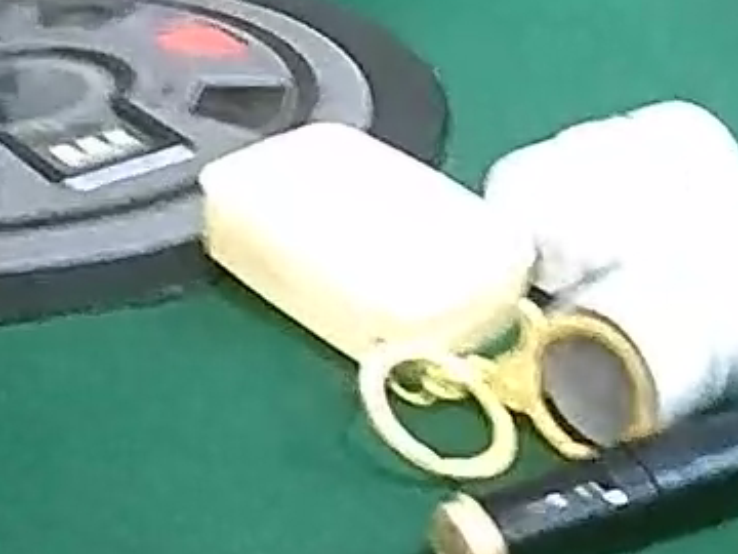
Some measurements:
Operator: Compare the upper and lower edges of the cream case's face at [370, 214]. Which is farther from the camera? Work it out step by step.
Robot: Normal (right, down, forward): (0.06, -0.81, -0.58)
Result: The upper edge
